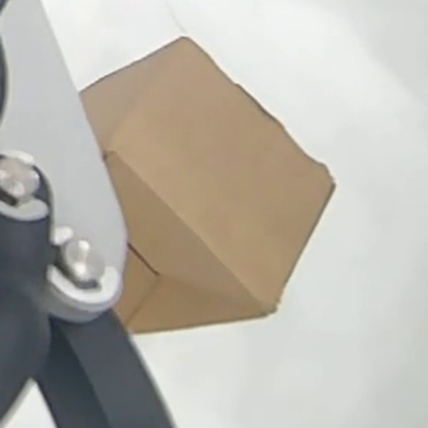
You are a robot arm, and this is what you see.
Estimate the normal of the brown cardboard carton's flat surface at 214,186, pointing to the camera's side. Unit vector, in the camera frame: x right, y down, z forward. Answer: (0.69, -0.29, -0.67)
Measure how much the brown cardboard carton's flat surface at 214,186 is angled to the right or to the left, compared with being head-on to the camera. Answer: 46 degrees right
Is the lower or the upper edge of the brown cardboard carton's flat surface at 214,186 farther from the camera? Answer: upper
